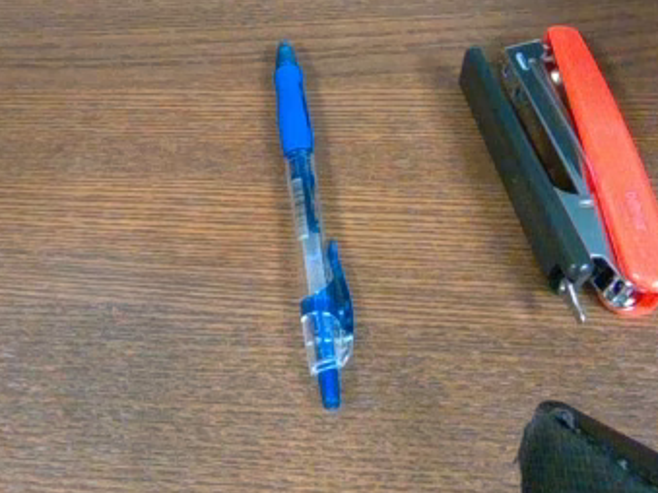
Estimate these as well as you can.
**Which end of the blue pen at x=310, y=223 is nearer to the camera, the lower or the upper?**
lower

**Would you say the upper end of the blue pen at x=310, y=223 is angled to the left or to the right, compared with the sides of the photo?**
left

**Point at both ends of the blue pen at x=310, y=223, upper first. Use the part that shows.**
x=280, y=42 and x=341, y=407

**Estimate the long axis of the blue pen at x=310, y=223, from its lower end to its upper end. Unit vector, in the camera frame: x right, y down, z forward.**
x=-0.16, y=-0.90, z=0.42

